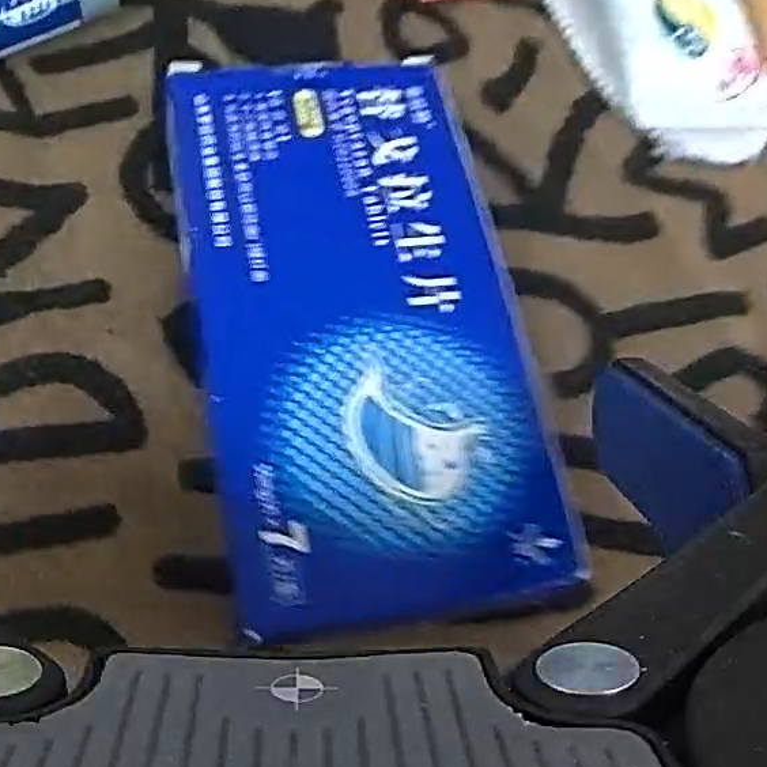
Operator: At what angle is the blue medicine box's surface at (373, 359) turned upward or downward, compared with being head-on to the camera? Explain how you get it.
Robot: Normal (right, down, forward): (0.21, -0.40, -0.89)
Result: up by 25 deg
